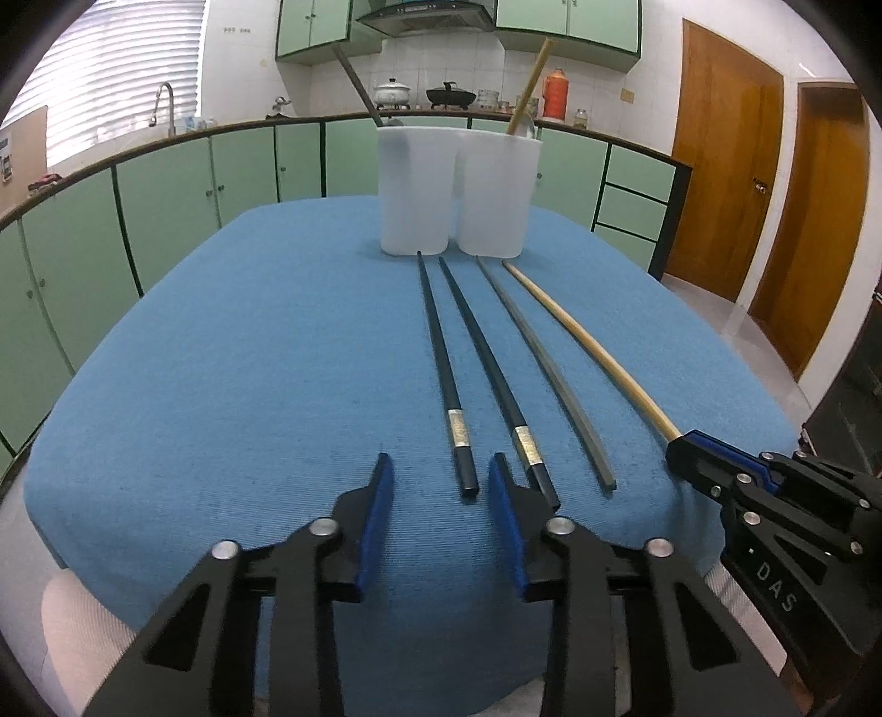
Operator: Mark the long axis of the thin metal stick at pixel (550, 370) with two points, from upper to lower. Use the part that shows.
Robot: (476, 257) and (615, 489)
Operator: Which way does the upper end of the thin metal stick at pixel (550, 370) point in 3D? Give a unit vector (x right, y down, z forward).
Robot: (-0.16, -0.61, 0.78)
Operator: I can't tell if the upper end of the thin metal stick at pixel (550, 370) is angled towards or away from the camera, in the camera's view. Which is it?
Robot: Away from the camera
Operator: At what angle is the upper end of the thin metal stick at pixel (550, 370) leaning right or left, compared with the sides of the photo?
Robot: Left by 31°
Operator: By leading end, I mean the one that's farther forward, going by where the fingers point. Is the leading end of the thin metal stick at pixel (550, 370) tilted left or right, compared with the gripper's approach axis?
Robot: Left
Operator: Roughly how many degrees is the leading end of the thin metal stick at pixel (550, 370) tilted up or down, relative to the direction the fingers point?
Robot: Up by 25°
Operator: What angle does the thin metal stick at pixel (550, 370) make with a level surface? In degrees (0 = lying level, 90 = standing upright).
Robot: 2°
